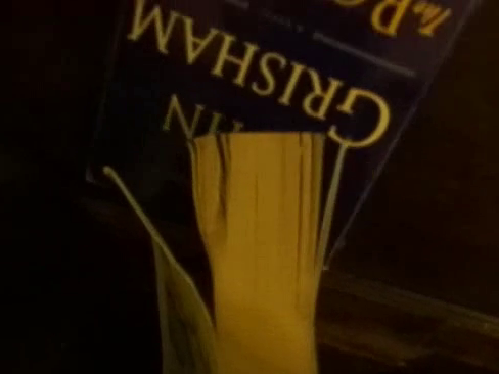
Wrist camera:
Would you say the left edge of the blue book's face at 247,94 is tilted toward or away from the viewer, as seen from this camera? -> away from the viewer
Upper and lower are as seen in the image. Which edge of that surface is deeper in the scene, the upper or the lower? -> the lower edge
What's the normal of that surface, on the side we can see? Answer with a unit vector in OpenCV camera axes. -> [-0.19, 0.51, -0.84]
